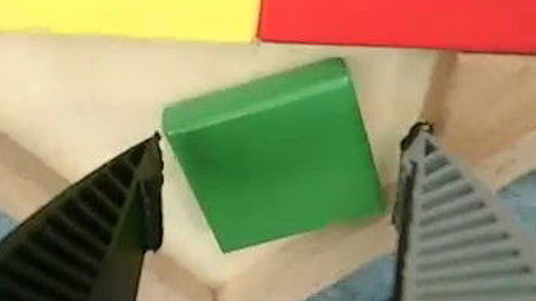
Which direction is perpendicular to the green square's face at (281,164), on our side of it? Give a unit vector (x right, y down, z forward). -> [0.12, 0.65, -0.75]
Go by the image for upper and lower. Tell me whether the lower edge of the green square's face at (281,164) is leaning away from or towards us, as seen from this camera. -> Away from us
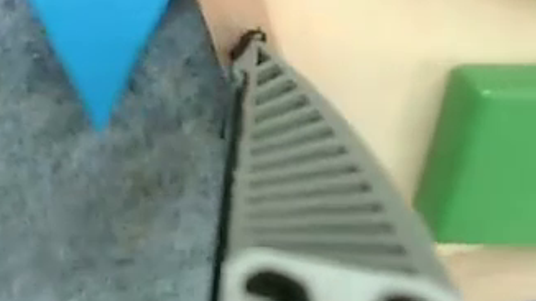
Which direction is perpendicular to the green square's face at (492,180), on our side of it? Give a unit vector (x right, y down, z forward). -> [0.18, 0.61, -0.77]
